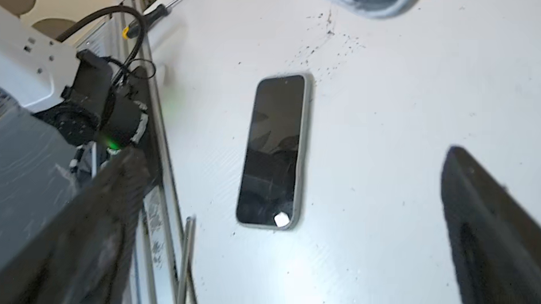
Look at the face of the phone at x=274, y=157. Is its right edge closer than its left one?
Yes.
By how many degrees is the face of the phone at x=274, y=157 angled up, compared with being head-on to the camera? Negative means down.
18
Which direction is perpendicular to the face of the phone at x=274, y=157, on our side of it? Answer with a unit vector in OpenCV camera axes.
x=-0.53, y=-0.28, z=-0.80
